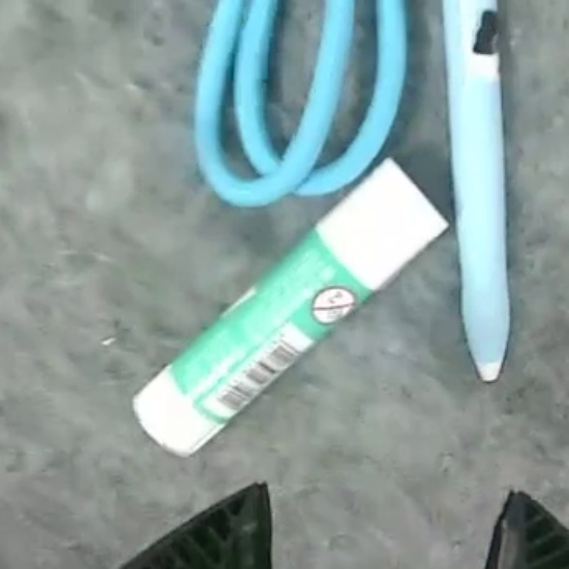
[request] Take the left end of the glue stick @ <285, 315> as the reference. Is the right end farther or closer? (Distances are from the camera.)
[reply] closer
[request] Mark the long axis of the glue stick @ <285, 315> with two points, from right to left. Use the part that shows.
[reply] <420, 193> and <151, 435>
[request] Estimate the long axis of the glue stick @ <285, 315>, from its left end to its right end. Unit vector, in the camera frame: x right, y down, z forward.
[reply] [0.73, -0.66, -0.20]
